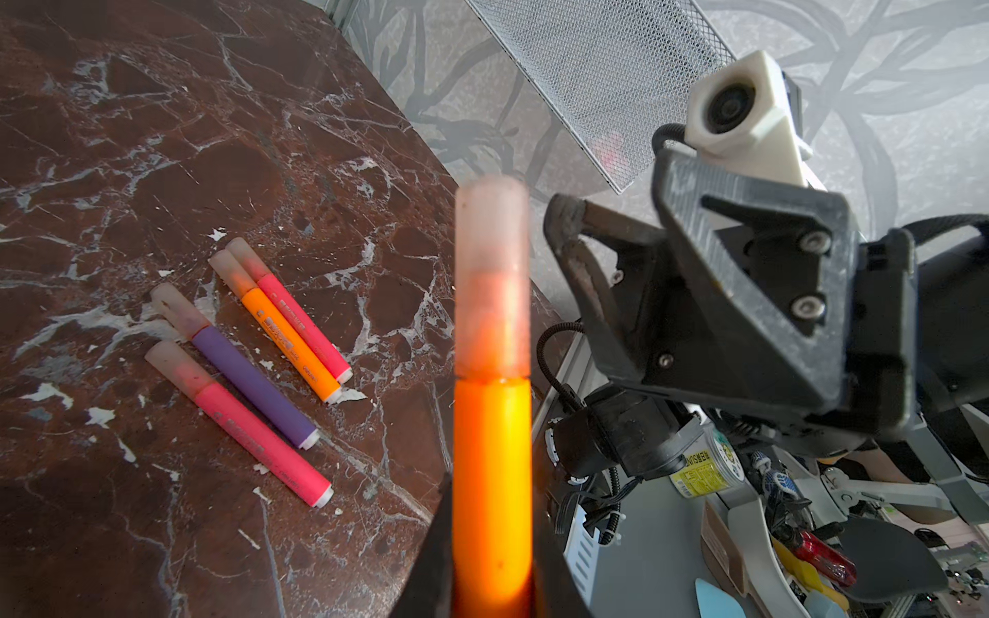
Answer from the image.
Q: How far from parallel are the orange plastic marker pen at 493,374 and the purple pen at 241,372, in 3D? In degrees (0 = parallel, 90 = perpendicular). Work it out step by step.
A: Ends: lower 493,617; upper 493,176
Axis, upper to lower (right, down, forward): x=0.00, y=1.00, z=-0.04
Other ends: left 155,287; right 314,445
Other axis, right to left: x=-0.69, y=-0.72, z=-0.11
Result: 44 degrees.
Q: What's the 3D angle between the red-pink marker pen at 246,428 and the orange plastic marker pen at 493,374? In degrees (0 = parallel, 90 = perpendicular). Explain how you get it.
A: Ends: right 328,501; left 153,346
Axis, left to right (right, down, forward): x=0.70, y=0.70, z=0.14
Other ends: upper 493,176; lower 493,617
Other axis, lower to upper: x=0.00, y=-1.00, z=0.04
Result: 46 degrees.
